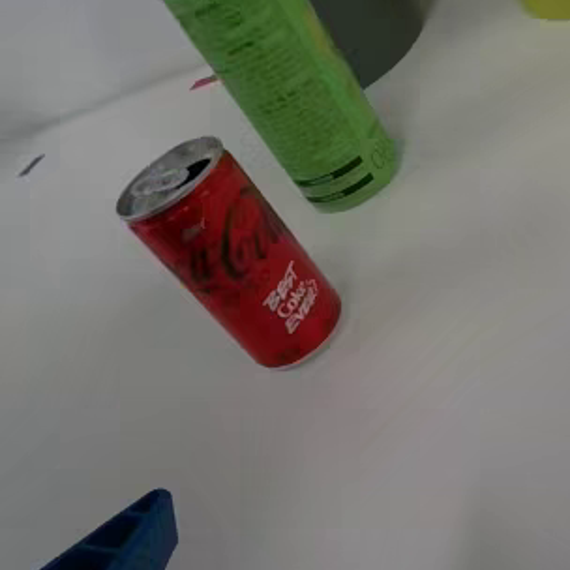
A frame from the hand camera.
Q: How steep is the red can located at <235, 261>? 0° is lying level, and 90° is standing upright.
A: 90°
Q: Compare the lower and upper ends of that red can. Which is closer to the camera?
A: the upper end
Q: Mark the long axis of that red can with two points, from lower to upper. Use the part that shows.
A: <315, 351> and <150, 164>
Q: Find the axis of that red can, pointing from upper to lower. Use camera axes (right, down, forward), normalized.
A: x=0.55, y=0.66, z=0.51
